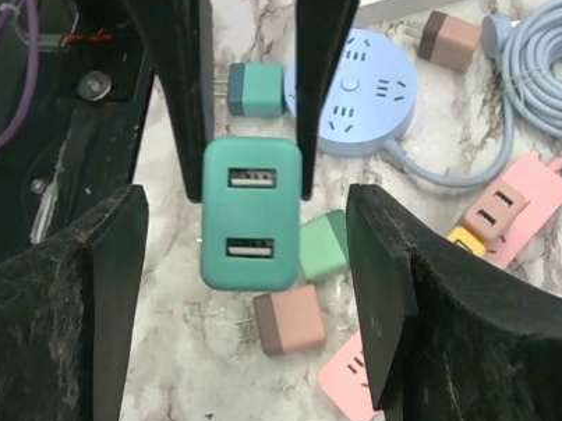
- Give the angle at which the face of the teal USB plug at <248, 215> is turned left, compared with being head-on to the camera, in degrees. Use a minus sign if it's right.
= 0
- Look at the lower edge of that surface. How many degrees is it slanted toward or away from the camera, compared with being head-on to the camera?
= 0°
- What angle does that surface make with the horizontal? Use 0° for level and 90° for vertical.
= 20°
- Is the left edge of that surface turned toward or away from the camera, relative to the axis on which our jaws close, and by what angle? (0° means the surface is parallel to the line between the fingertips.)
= toward the camera by 2°
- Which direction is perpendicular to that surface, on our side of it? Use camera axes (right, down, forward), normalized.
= (0.06, -0.01, -1.00)
